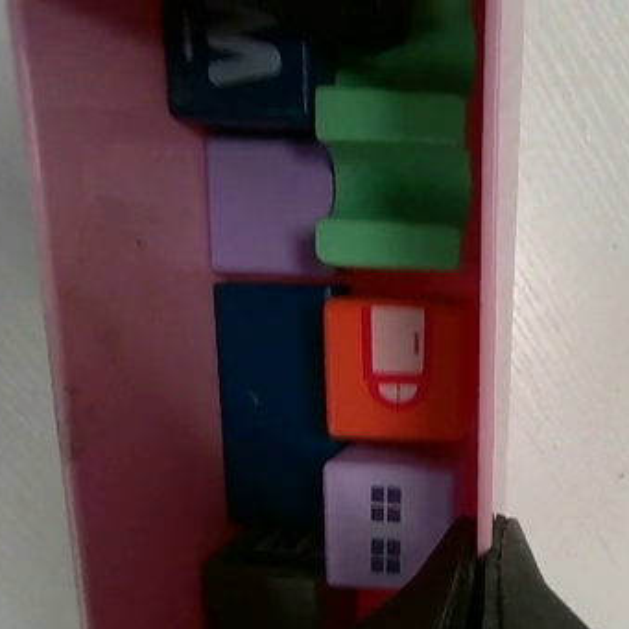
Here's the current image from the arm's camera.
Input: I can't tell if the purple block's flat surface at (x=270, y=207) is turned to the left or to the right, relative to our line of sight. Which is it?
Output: left
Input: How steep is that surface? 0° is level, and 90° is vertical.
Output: 22°
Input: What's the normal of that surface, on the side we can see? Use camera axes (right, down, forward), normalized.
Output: x=-0.32, y=0.10, z=-0.94
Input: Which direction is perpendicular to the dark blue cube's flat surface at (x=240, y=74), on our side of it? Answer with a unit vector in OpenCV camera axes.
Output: x=-0.34, y=0.11, z=-0.94
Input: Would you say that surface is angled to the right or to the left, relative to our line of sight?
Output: left
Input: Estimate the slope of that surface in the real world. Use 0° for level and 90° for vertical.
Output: 24°
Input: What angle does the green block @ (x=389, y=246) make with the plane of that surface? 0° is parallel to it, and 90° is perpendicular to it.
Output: 2°
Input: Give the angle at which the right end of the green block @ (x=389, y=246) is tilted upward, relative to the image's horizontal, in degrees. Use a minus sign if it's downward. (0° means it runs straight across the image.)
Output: -6
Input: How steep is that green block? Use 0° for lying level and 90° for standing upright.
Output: 20°
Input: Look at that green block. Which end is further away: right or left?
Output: left
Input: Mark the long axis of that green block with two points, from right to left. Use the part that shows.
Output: (x=460, y=253) and (x=316, y=239)
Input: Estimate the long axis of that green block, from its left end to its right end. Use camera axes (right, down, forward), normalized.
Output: x=0.95, y=0.08, z=-0.30
